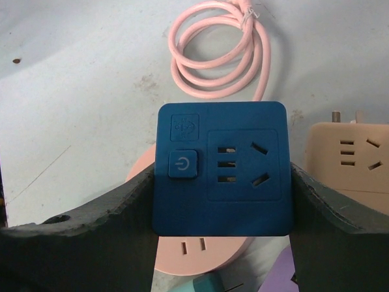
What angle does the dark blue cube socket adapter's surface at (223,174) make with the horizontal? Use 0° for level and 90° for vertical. 9°.
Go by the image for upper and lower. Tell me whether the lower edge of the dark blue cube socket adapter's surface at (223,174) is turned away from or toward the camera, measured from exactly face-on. Toward.
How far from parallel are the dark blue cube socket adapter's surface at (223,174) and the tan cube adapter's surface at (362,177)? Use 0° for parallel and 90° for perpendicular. 9°.
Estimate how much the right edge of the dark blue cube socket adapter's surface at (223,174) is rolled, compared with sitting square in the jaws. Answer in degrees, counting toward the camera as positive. 2
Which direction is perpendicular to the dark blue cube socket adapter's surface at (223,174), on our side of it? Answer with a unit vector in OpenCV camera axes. (-0.15, -0.26, -0.95)
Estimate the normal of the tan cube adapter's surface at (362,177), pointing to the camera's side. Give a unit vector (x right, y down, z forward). (-0.24, -0.38, -0.89)
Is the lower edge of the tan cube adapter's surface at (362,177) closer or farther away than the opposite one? Closer.
